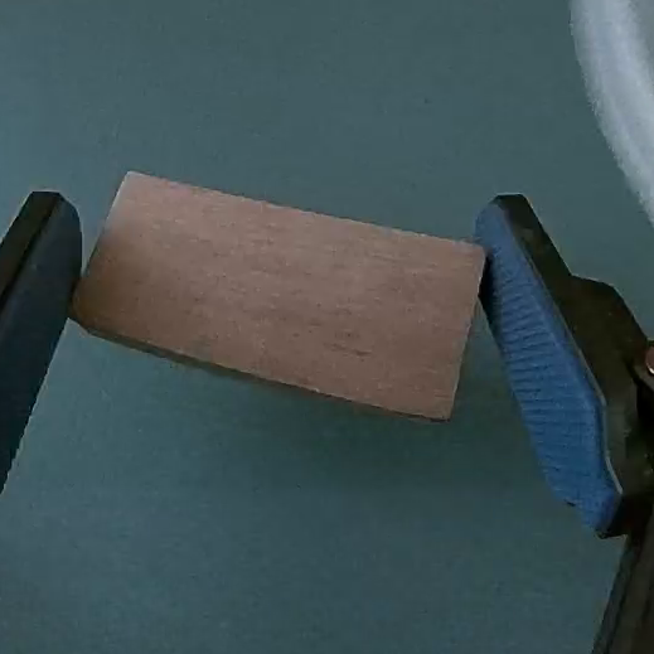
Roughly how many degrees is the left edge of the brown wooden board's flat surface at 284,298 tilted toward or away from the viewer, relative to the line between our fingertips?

away from the viewer by 9°

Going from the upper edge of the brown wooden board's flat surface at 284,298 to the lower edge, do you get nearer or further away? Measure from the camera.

nearer

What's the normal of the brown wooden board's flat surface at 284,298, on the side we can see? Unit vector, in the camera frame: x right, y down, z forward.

(-0.08, -0.17, -0.98)

